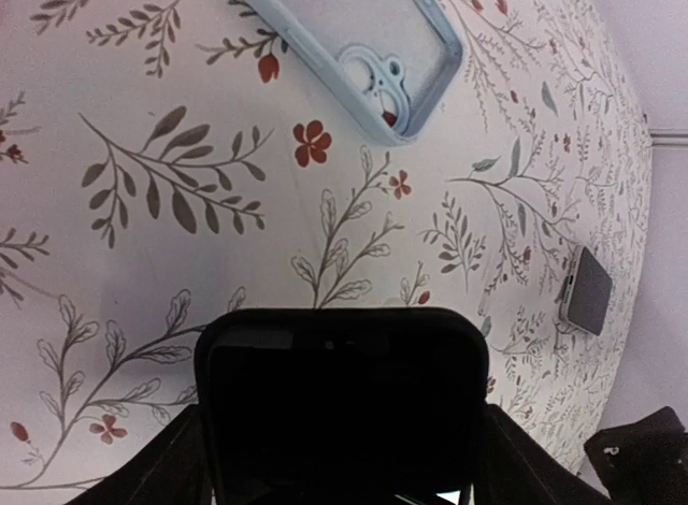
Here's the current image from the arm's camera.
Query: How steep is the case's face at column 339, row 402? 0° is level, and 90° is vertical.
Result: 30 degrees
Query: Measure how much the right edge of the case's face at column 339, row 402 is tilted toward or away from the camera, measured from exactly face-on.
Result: 4 degrees away from the camera
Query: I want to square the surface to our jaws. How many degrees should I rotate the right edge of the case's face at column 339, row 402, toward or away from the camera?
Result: turn it 4 degrees toward the camera
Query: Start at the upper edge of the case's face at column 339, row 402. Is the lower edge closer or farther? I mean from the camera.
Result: farther
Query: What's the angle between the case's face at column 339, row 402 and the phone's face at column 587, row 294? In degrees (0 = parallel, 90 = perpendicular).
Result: 29 degrees
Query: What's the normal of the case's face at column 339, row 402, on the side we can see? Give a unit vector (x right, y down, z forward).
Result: x=0.07, y=0.14, z=-0.99
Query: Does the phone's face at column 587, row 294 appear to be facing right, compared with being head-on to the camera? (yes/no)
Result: yes
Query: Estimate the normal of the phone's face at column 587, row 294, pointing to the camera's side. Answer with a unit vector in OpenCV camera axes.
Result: x=0.54, y=0.13, z=-0.83
